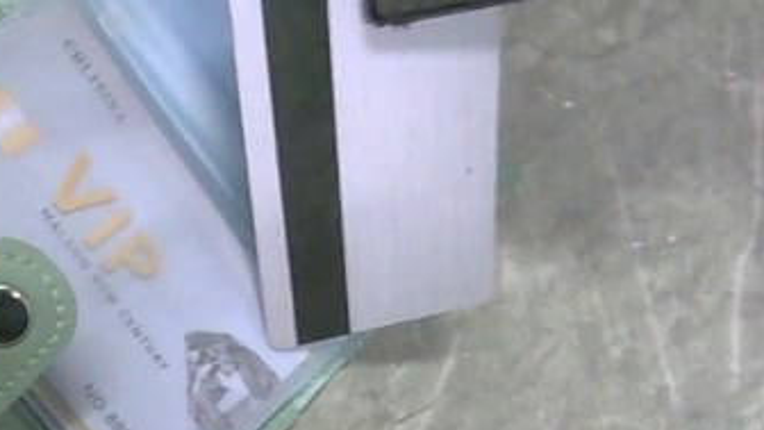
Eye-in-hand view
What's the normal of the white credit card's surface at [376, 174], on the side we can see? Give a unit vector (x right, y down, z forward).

(0.39, 0.18, -0.90)

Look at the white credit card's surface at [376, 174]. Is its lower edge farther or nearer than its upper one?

Farther.

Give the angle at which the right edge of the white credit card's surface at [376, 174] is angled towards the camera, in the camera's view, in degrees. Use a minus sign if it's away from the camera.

-23

